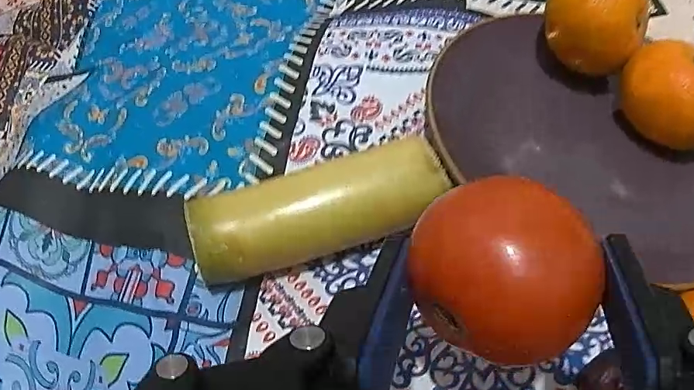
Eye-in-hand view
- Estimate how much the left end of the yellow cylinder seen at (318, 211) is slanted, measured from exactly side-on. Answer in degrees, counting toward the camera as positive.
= 1
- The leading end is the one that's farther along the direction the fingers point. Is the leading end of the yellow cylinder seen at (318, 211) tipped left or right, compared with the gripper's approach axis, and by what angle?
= 60 degrees right.
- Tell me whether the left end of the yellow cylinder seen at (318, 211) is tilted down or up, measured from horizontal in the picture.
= Down.
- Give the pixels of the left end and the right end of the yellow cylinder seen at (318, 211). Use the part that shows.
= (193, 256) and (444, 164)
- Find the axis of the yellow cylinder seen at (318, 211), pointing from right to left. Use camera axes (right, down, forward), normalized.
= (-0.94, 0.34, -0.08)
